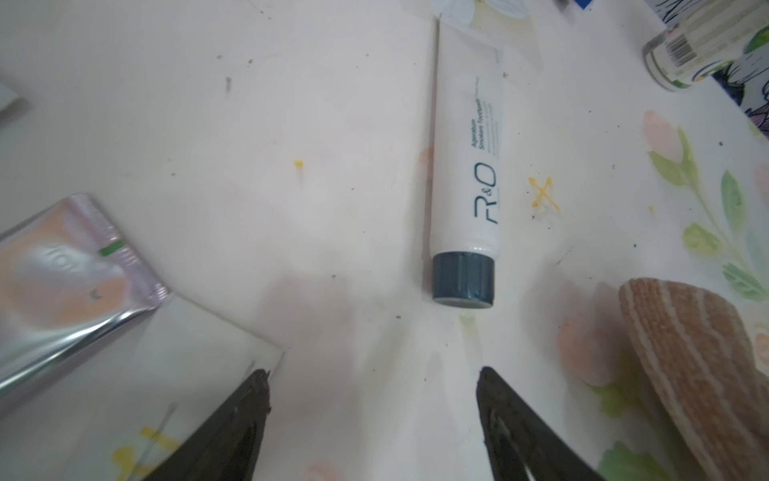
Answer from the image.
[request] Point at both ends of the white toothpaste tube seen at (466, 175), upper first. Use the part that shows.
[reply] (473, 14) and (461, 307)
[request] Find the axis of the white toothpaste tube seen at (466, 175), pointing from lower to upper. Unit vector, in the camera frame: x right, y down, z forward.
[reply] [0.14, -0.94, 0.31]
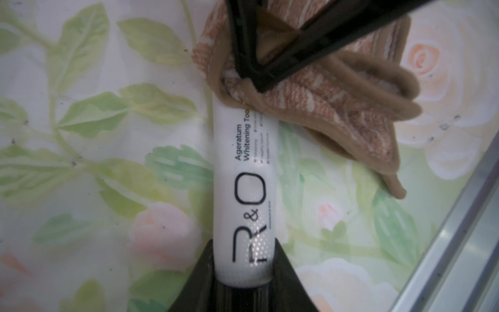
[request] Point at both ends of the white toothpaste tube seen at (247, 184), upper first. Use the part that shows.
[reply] (249, 96) and (245, 288)
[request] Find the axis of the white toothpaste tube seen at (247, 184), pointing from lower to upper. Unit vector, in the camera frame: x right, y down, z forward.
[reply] [0.02, -0.96, 0.29]
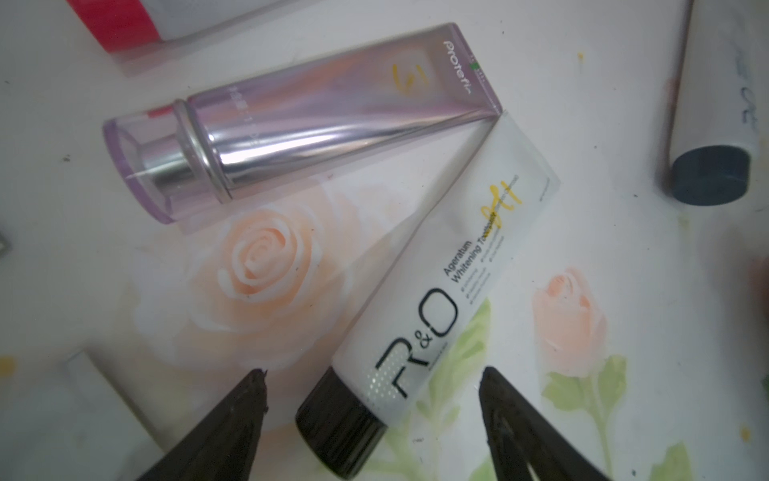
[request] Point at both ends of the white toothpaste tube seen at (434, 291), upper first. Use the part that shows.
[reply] (543, 132) and (319, 458)
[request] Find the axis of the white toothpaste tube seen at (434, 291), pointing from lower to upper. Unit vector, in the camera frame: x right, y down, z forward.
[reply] [0.63, -0.73, 0.28]
